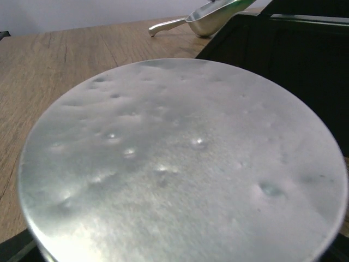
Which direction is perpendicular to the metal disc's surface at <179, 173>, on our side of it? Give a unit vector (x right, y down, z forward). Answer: x=0.00, y=-0.71, z=-0.70
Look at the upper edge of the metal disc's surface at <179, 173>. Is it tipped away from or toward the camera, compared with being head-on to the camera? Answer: Away from the camera
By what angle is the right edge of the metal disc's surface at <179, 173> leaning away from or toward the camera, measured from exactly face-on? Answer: Away from the camera by 1°
